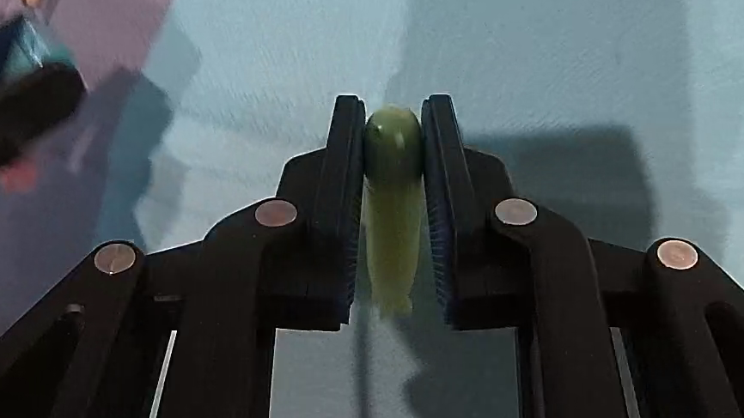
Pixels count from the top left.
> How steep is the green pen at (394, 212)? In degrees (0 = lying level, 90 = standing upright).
43°
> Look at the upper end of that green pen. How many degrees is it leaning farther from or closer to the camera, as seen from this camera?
closer to the camera by 45°
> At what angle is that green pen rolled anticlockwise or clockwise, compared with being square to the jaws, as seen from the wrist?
clockwise by 1°
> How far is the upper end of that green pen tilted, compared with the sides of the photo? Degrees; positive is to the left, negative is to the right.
-2
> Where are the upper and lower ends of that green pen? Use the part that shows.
(397, 106) and (391, 317)
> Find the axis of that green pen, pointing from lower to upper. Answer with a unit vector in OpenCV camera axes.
(0.00, -0.74, -0.67)
